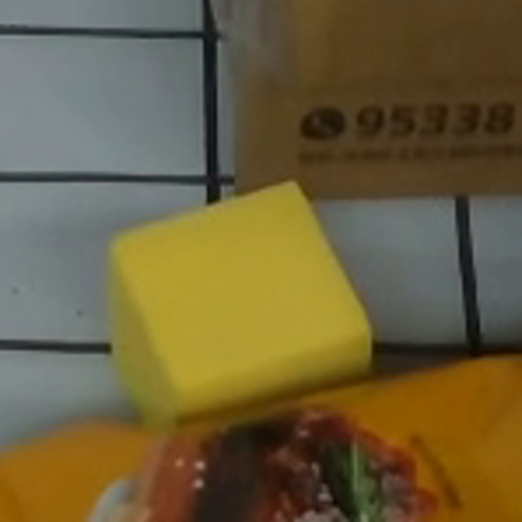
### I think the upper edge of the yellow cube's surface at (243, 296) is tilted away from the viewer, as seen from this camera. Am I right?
Yes.

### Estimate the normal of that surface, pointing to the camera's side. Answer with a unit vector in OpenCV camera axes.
(0.02, -0.63, -0.78)

